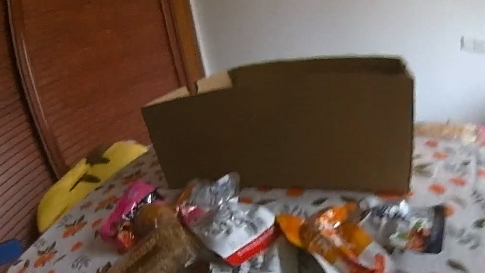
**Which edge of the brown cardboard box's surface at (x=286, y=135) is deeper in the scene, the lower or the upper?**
lower

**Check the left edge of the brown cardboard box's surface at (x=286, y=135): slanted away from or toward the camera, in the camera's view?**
away

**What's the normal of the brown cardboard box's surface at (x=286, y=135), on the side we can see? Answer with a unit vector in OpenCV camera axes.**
(-0.40, 0.39, -0.83)

